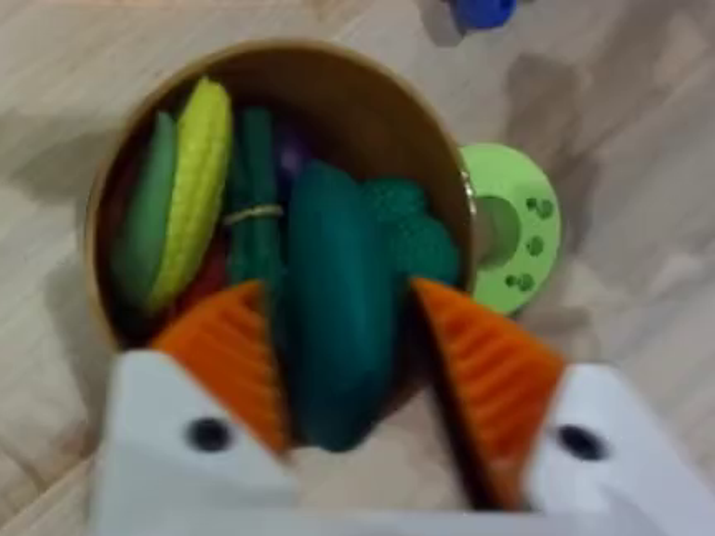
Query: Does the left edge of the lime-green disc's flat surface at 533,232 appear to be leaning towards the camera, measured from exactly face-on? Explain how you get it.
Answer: Normal (right, down, forward): (0.43, 0.04, -0.90)
Result: yes
